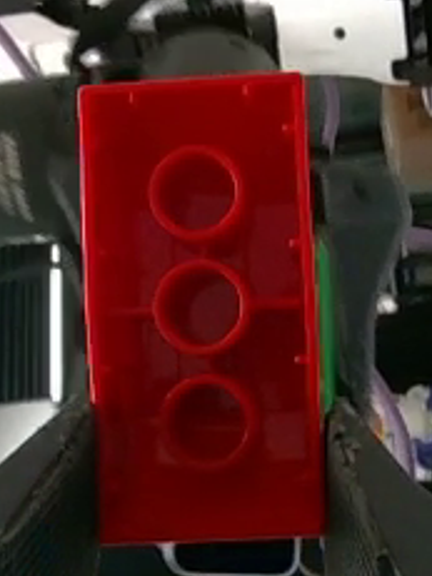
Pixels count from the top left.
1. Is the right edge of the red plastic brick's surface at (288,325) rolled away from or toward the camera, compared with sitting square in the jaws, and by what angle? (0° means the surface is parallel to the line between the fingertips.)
Toward by 4°.
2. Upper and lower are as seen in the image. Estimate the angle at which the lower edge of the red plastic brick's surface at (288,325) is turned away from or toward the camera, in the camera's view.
Away by 3°.
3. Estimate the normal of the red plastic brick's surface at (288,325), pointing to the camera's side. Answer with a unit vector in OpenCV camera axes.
[-0.11, 0.01, -0.99]
